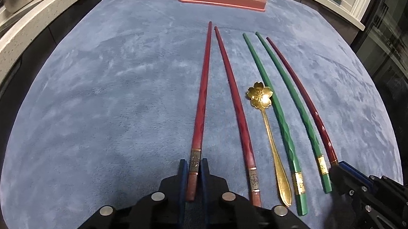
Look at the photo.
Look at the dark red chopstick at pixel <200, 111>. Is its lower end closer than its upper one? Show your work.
Ends: lower <190, 201>; upper <210, 21>
Axis, upper to lower (right, down, forward): x=-0.09, y=0.85, z=-0.52
Result: Yes.

